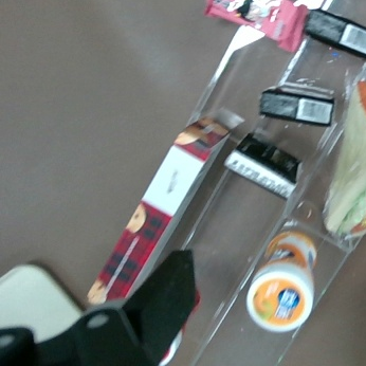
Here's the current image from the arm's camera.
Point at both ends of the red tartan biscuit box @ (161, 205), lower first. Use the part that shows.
(103, 307) and (211, 119)

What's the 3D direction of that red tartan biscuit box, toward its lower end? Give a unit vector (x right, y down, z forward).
[-0.42, 0.79, 0.44]

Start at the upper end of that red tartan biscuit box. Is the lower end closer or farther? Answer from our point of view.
farther

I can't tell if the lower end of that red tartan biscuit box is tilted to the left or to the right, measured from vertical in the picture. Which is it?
to the left

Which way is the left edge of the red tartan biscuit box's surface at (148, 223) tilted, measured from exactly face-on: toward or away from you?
away from me

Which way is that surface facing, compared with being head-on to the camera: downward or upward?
downward

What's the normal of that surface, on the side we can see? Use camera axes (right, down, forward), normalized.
[-0.34, 0.31, -0.89]

